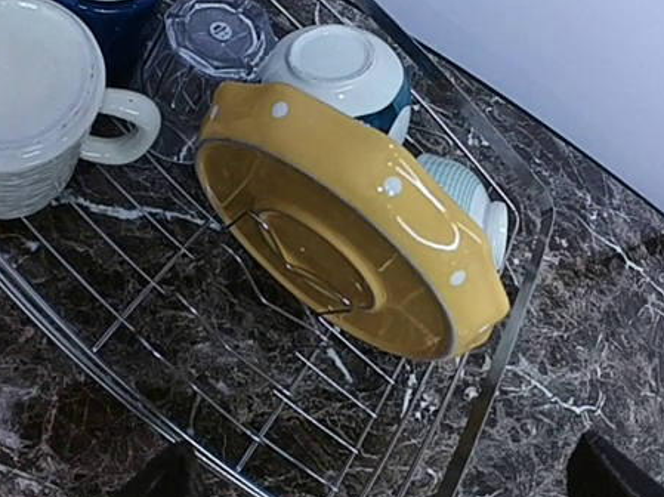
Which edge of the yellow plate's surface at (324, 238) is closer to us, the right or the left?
Right.

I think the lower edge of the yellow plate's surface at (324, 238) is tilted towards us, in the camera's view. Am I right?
No.

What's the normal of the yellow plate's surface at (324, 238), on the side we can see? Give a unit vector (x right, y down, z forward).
(-0.57, 0.71, -0.42)

